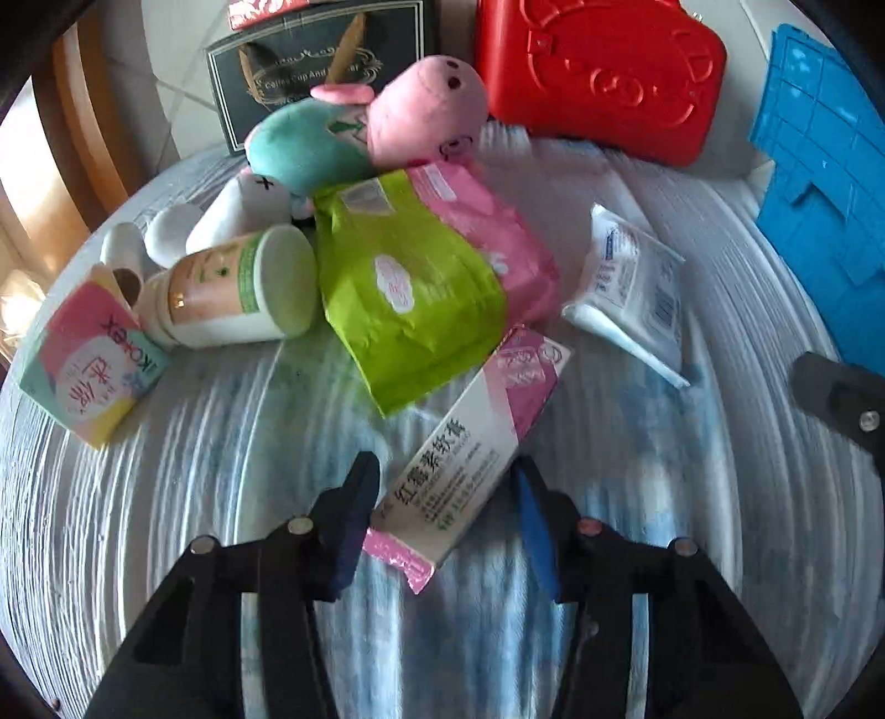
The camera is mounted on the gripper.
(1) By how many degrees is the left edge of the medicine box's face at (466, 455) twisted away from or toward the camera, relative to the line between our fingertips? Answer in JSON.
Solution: {"direction": "toward", "degrees": 1}
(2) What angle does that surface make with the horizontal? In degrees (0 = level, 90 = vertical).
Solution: 3°
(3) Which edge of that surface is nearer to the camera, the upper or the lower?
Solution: the lower edge
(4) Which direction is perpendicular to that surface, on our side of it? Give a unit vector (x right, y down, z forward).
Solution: [0.03, -0.53, -0.85]
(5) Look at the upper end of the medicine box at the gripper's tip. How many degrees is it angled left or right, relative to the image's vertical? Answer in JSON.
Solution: {"direction": "right", "degrees": 34}
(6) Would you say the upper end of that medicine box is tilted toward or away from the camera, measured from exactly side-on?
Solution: away
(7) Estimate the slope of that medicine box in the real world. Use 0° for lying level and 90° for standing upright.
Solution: 0°
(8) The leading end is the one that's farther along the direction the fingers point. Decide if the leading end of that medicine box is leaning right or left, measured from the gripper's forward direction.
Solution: right
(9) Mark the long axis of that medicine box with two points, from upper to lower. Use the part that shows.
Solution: (544, 332) and (382, 572)
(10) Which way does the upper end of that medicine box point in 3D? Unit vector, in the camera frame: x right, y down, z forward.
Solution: [0.56, -0.70, 0.45]
